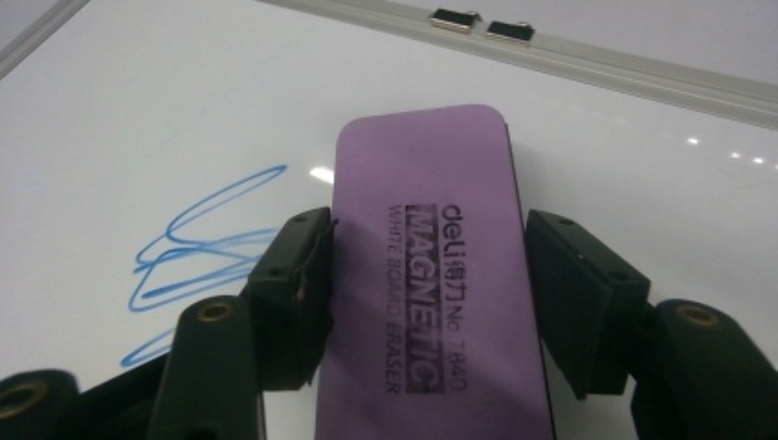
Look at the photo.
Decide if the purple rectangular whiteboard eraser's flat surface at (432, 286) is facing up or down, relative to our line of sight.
up
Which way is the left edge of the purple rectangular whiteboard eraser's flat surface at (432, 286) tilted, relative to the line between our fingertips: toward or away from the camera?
away
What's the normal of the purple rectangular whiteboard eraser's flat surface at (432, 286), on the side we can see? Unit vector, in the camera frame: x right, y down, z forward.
(-0.16, -0.39, -0.91)
